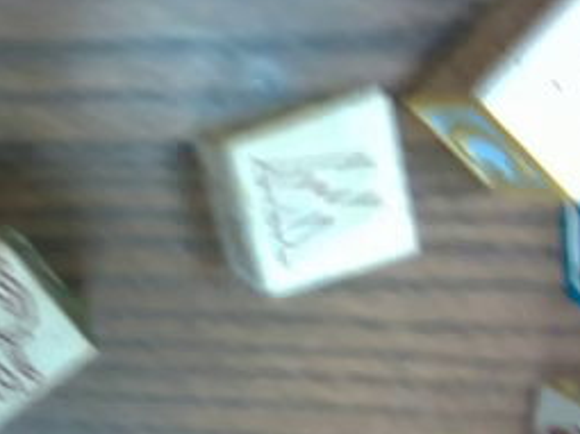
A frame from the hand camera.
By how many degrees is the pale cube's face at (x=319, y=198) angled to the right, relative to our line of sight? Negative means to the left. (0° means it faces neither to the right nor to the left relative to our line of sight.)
17

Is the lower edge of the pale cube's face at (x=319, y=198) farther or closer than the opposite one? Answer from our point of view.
farther

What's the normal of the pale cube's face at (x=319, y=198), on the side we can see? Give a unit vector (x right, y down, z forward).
x=0.26, y=0.16, z=-0.95

